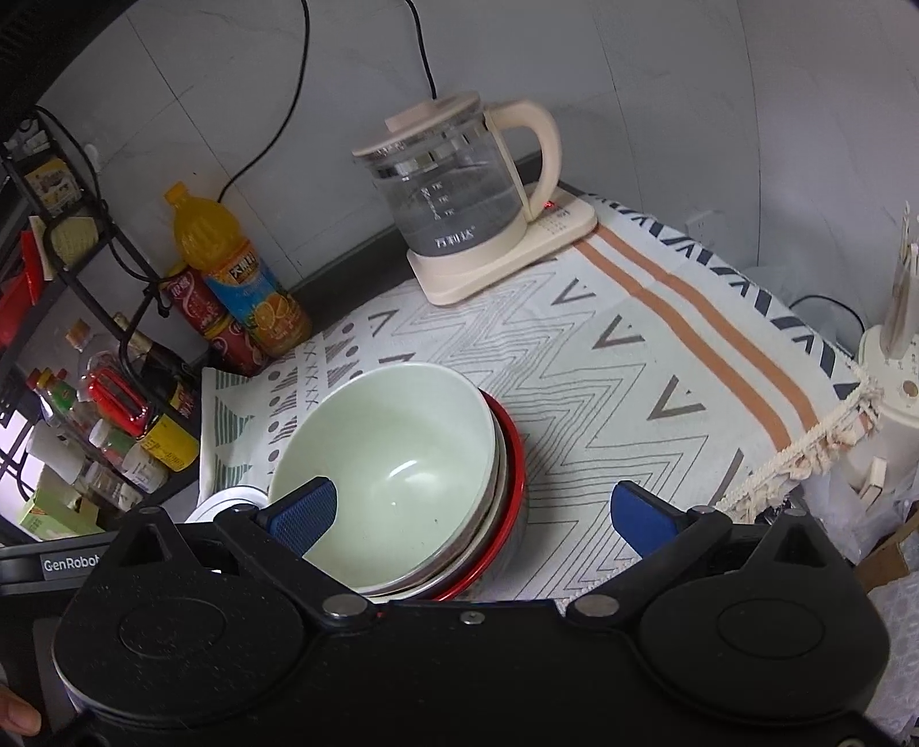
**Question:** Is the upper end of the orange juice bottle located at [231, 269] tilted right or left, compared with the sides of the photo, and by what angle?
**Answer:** left by 38°

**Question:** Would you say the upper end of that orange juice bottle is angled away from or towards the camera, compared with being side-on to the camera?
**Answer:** towards

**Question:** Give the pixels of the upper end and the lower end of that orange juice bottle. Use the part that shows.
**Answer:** [171, 187] and [296, 348]

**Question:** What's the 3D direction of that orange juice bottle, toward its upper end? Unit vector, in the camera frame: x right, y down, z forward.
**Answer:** (-0.43, -0.67, -0.61)

